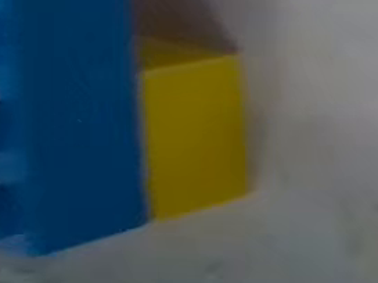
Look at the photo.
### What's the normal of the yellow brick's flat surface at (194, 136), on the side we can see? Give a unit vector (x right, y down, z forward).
x=0.75, y=0.08, z=-0.66

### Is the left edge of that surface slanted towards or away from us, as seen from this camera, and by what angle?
Towards us by 49°.

